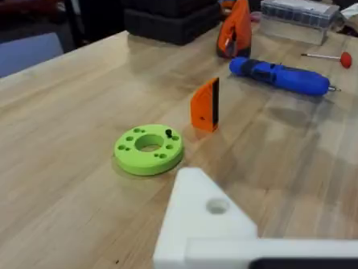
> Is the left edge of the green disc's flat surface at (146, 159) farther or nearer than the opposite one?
farther
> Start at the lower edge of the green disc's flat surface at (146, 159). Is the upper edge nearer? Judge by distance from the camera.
no
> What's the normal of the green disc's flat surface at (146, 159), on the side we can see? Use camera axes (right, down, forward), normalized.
x=-0.08, y=-0.78, z=-0.62
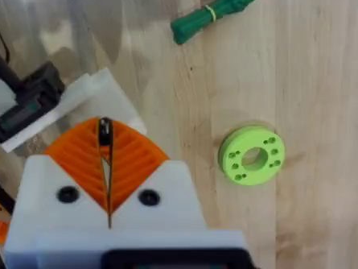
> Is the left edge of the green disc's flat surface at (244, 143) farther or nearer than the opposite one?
nearer
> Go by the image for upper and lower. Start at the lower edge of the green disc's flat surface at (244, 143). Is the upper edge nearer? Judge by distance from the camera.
yes
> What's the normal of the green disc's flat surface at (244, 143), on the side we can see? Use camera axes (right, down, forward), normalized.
x=0.28, y=0.38, z=-0.88
